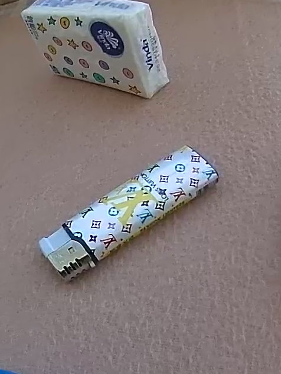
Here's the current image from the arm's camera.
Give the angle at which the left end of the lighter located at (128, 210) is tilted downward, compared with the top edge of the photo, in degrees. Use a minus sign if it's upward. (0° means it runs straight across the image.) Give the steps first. Ends: left (51, 265); right (207, 158)
Result: 35
